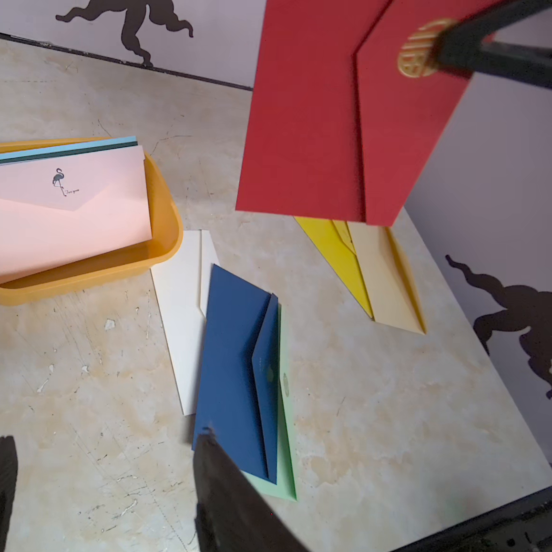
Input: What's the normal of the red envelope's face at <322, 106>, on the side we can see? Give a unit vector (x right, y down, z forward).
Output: (-0.06, 0.66, -0.75)
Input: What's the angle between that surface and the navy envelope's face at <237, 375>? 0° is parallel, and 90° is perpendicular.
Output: 82 deg
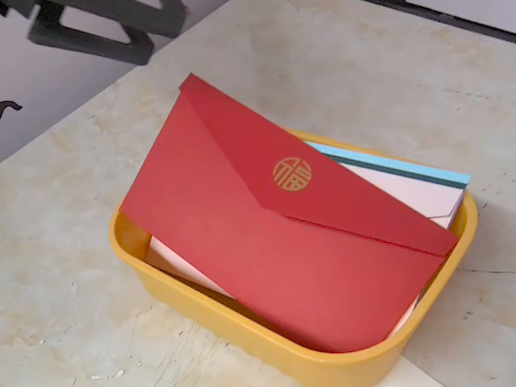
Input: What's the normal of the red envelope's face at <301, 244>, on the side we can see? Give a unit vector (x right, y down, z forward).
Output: (-0.28, -0.30, -0.91)
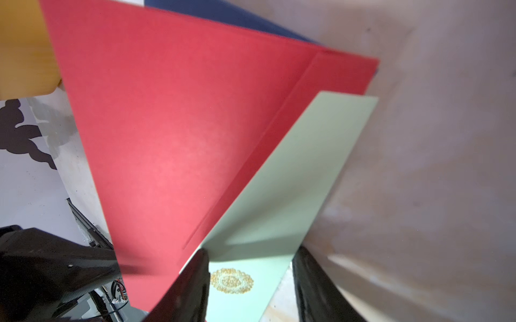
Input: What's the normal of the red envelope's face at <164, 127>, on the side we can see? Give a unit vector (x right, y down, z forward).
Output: (-0.18, 0.49, -0.85)
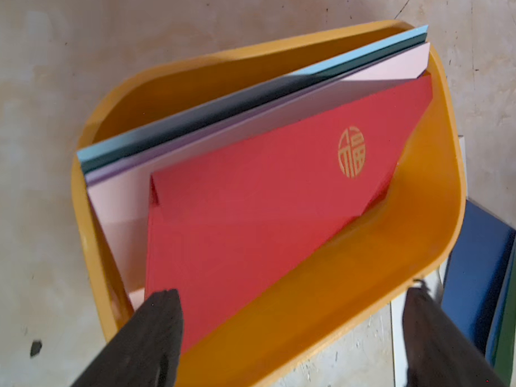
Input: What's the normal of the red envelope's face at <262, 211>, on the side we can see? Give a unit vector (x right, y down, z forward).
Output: (0.52, 0.43, -0.74)
